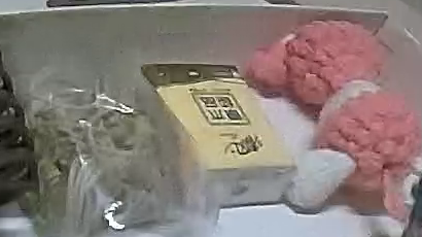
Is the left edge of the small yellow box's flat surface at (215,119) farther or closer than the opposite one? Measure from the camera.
closer
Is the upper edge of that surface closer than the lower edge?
no
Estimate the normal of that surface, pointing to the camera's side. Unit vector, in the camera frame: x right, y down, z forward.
x=0.35, y=-0.74, z=-0.58
